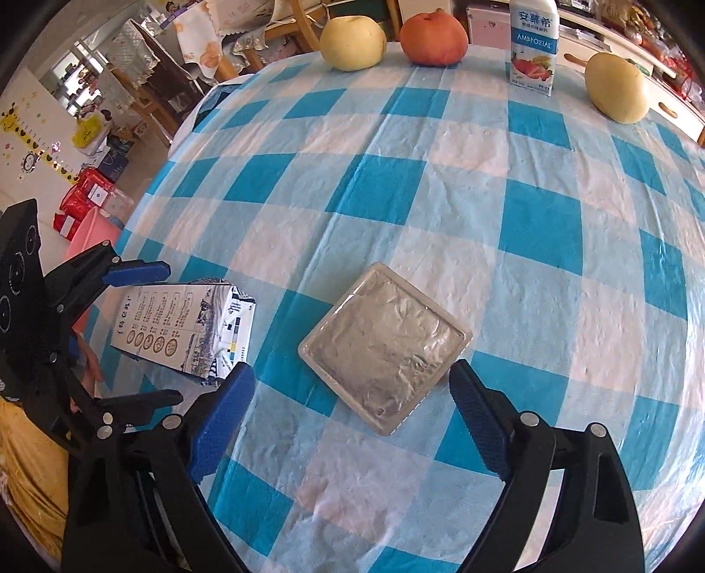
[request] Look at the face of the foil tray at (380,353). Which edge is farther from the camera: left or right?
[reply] The left edge.
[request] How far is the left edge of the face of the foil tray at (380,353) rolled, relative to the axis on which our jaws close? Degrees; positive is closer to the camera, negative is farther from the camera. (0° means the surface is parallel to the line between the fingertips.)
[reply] -15
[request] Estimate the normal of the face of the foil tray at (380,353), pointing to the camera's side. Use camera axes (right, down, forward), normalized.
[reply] [-0.26, -0.35, -0.90]
